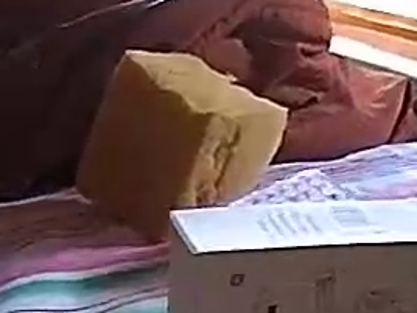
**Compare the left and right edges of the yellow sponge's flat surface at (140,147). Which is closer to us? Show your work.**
Normal (right, down, forward): [-0.68, 0.10, -0.73]
Result: right

